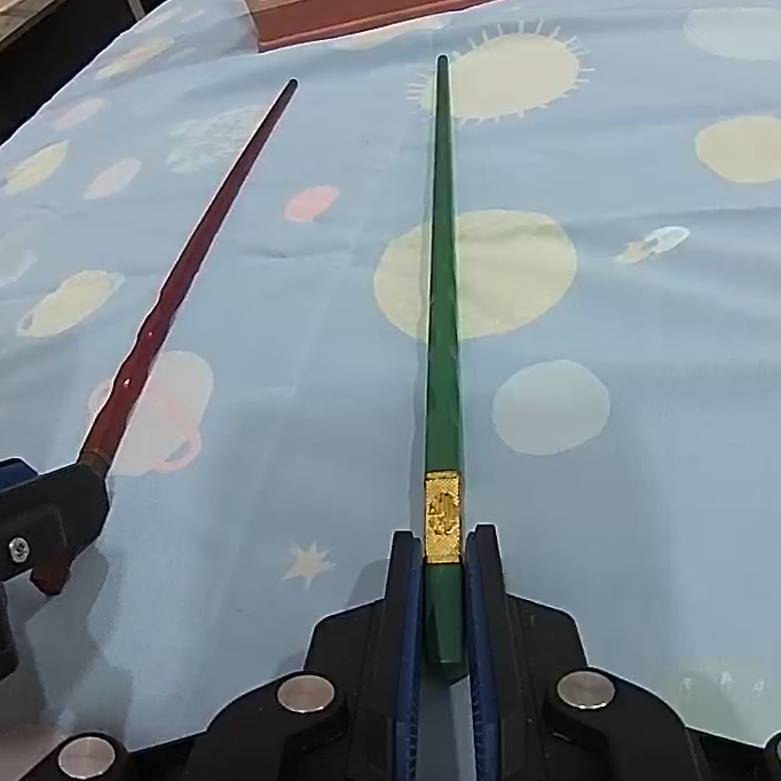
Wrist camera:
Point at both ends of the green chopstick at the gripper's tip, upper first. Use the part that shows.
(441,55) and (444,680)
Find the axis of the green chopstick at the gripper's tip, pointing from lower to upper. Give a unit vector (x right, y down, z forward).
[0.05, -0.75, 0.66]
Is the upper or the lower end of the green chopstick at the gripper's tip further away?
the upper end
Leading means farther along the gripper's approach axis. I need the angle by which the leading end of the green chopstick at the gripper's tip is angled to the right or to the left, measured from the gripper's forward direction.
to the left by 1 degree
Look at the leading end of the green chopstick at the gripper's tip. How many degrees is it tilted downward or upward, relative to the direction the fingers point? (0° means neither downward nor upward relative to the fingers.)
upward by 33 degrees
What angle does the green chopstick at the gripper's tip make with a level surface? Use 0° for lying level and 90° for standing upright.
2 degrees
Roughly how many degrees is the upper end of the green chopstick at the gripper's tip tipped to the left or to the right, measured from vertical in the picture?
0 degrees
